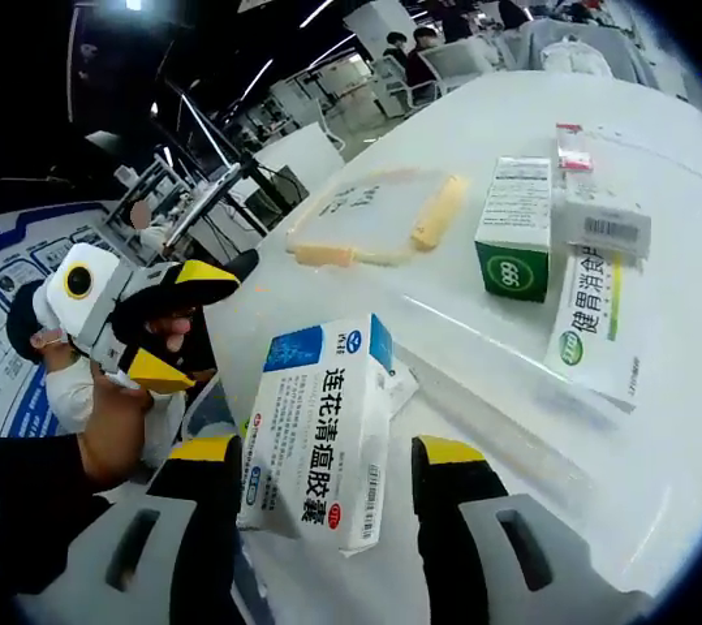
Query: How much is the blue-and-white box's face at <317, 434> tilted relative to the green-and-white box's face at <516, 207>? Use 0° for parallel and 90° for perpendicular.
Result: 1°
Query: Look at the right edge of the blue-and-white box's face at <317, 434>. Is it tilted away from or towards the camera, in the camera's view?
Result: Towards the camera
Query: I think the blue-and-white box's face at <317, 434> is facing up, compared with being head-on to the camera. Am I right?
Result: Yep
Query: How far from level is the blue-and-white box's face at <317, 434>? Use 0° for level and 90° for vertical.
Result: 1°
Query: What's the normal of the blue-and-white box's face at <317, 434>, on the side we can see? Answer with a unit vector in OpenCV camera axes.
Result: x=-0.48, y=-0.59, z=-0.65
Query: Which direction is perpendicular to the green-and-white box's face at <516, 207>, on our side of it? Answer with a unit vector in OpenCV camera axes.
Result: x=-0.48, y=-0.57, z=-0.67
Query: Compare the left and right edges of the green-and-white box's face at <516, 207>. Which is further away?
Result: The left edge
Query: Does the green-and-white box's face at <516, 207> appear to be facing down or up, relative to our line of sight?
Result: Up
